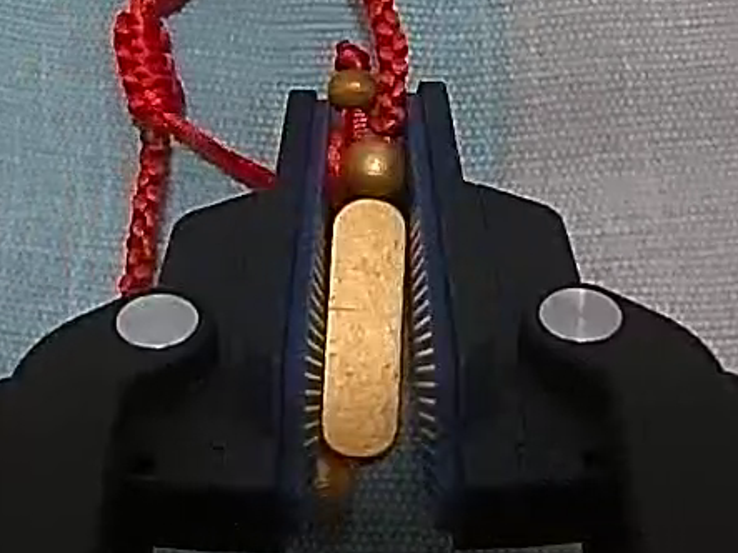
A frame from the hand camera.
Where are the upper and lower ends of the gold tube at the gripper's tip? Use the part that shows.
(371, 200) and (362, 462)
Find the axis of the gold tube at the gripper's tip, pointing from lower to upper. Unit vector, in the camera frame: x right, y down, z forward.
[0.03, -0.92, 0.39]
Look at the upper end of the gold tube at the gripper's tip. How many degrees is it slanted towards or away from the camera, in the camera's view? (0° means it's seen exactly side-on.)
20° away
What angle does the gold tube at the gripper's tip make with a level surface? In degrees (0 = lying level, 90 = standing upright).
10°
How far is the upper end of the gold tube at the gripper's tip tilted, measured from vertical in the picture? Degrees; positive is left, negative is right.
-2
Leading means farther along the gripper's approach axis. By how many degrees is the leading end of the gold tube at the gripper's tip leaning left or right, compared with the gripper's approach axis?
3° right
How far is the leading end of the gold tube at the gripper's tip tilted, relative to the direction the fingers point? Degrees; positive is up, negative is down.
30
